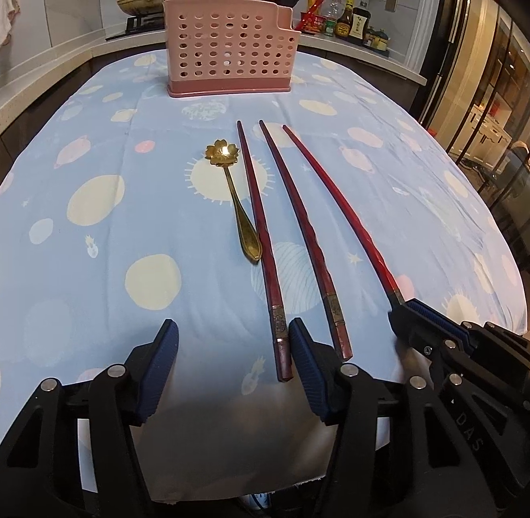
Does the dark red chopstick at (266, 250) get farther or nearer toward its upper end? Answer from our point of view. Farther.
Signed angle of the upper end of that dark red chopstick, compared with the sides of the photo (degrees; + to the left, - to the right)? 11
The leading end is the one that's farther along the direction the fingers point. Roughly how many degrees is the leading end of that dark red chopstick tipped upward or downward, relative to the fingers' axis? Upward by 44 degrees.
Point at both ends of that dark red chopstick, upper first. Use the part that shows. (238, 120) and (286, 381)
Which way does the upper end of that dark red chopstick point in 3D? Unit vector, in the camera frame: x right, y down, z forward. [-0.15, -0.86, 0.49]
